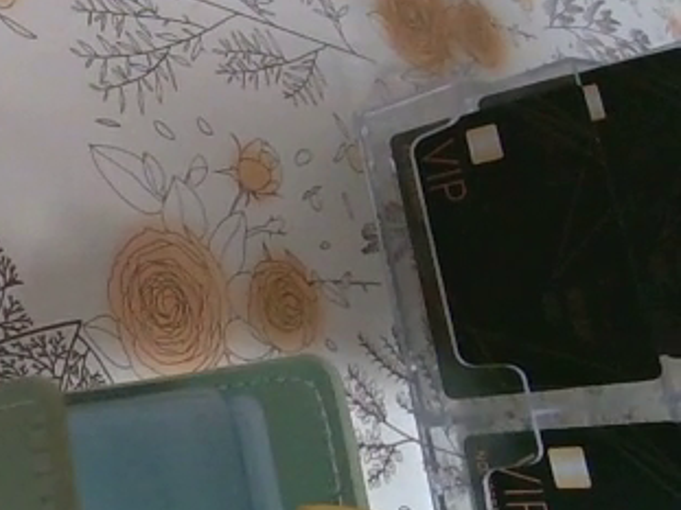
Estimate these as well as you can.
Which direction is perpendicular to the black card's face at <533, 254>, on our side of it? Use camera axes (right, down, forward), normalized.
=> (-0.21, -0.17, -0.96)
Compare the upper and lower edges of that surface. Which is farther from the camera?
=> The upper edge.
